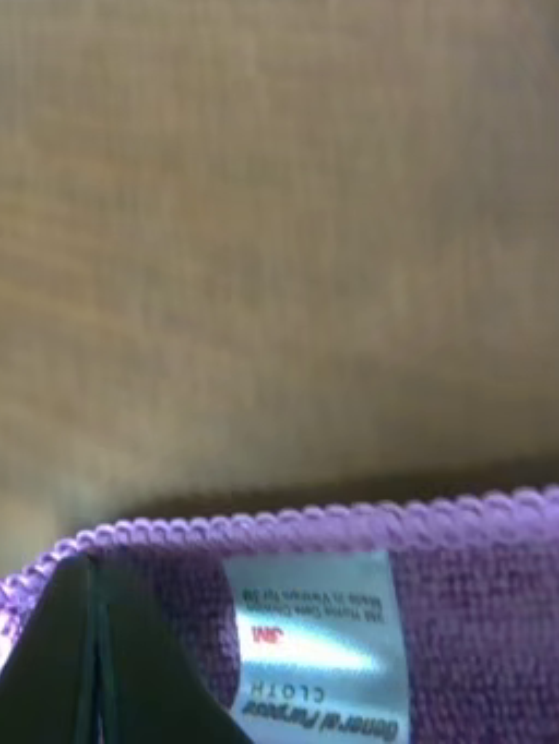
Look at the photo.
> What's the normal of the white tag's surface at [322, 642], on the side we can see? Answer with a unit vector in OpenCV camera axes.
x=-0.11, y=-0.20, z=-0.97
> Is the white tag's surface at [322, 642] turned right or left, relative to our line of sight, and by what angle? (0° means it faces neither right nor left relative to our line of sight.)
left by 4°
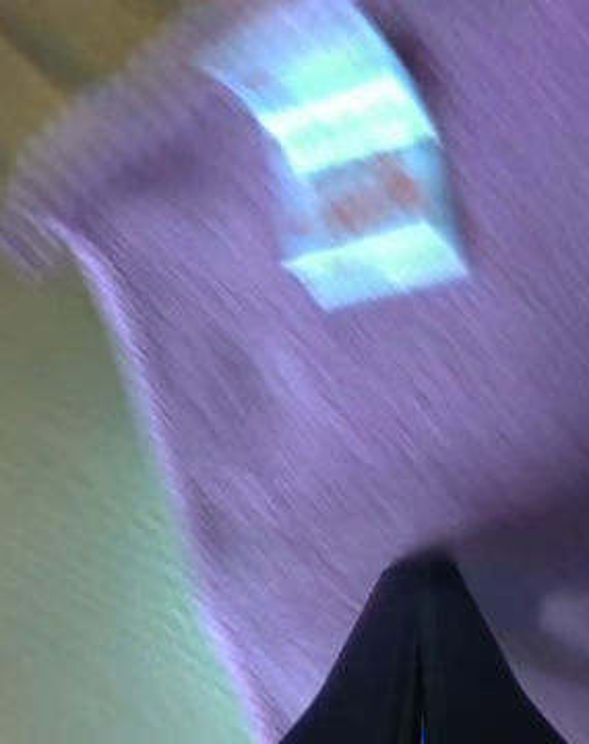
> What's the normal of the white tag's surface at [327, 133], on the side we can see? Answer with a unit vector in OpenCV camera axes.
x=-0.57, y=0.09, z=-0.81
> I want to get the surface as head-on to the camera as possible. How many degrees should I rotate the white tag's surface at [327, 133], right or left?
turn it right by 33°
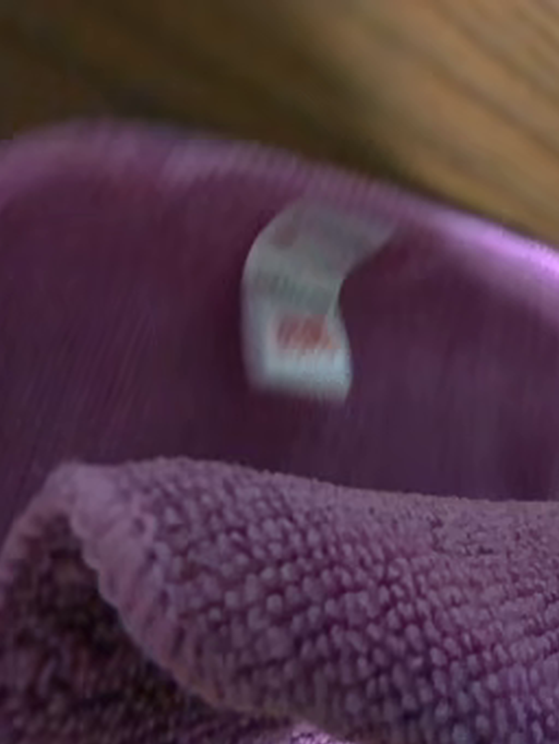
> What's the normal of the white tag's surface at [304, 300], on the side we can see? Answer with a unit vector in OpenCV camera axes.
x=0.51, y=0.08, z=-0.86
